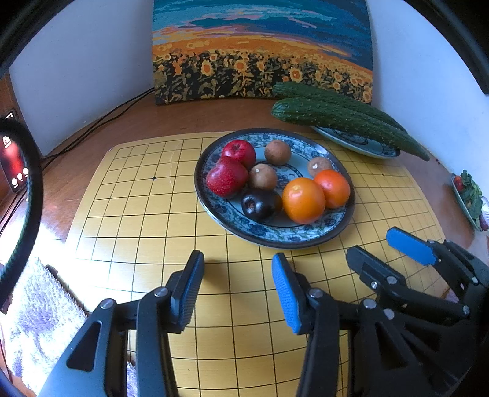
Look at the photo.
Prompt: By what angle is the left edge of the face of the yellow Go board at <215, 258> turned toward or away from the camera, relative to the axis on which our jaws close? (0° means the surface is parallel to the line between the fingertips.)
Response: 0°

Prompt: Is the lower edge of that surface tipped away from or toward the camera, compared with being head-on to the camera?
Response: toward

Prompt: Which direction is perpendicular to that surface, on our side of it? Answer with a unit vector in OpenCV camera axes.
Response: [0.05, -0.63, -0.77]

